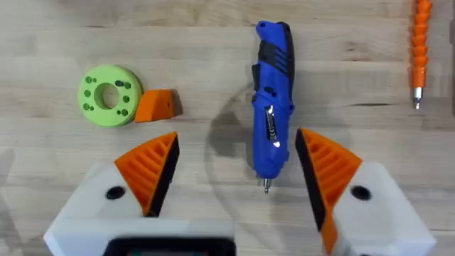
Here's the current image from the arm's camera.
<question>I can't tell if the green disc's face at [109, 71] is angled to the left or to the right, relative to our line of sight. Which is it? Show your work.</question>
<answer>Normal (right, down, forward): x=-0.10, y=0.10, z=-0.99
Result: Left.</answer>
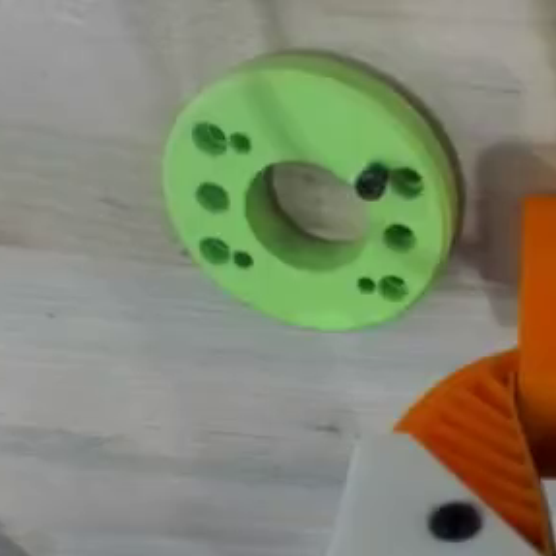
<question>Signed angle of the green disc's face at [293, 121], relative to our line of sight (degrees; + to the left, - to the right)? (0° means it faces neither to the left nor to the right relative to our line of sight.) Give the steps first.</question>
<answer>Normal (right, down, forward): x=-0.32, y=0.52, z=-0.79
Result: 19</answer>
